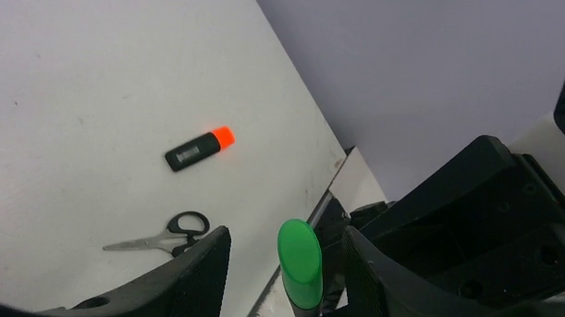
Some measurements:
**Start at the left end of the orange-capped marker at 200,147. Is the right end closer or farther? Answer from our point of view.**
Farther

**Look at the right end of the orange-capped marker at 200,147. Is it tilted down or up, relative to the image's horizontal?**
Up

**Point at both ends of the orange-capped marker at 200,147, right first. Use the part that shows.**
232,132 and 168,163

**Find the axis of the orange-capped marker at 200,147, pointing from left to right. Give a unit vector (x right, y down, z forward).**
x=0.50, y=-0.35, z=0.79

